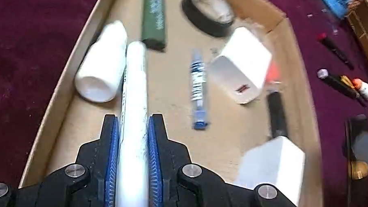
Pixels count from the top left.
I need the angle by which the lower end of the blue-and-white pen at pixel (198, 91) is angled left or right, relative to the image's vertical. 3° right.
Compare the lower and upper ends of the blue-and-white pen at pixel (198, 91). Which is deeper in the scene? The upper end.
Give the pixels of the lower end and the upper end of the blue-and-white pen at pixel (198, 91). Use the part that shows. (200, 130) and (196, 52)
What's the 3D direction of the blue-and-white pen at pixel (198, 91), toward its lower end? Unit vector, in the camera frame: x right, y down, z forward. (0.02, 0.91, -0.42)
